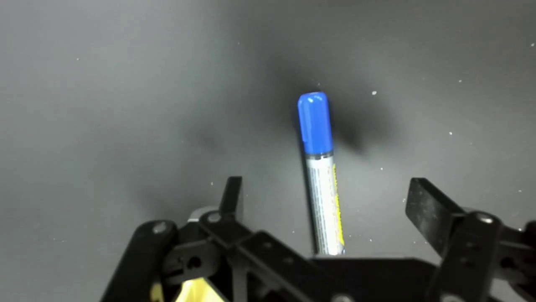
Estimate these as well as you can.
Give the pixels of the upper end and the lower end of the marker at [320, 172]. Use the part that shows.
[310, 92] and [331, 255]

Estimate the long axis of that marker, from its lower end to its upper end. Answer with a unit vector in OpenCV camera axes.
x=-0.16, y=-0.96, z=-0.24

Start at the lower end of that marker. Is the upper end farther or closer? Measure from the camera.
Closer

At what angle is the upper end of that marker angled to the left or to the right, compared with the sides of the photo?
Left by 7°

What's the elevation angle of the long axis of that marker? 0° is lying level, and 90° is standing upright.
1°

